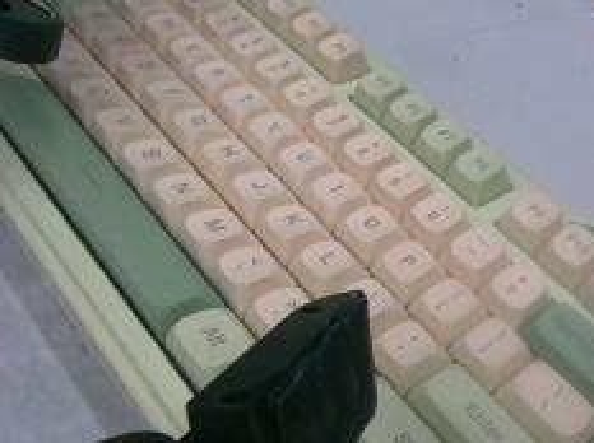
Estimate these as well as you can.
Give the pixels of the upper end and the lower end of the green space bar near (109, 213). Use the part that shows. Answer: (4, 71) and (191, 328)
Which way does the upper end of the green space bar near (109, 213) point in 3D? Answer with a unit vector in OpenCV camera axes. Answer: x=-0.48, y=-0.59, z=0.65
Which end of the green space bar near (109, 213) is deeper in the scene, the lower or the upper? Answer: upper
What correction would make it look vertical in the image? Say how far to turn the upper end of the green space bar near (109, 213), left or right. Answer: turn it 36 degrees right
